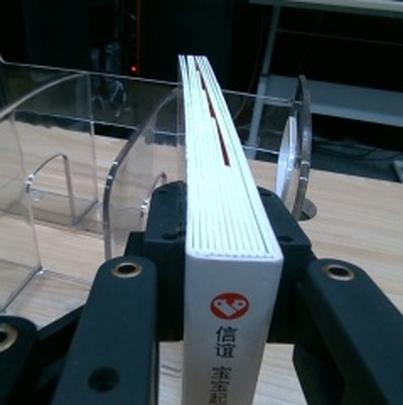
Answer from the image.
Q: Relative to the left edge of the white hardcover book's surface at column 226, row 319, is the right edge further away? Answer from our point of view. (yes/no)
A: Yes.
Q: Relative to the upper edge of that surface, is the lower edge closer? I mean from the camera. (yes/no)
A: No.
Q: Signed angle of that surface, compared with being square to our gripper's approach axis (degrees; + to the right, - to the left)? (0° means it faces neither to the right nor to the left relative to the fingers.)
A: 2
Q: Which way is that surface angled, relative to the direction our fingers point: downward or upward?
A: Down.
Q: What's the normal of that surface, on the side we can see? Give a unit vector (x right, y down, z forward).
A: (0.08, 0.45, -0.89)
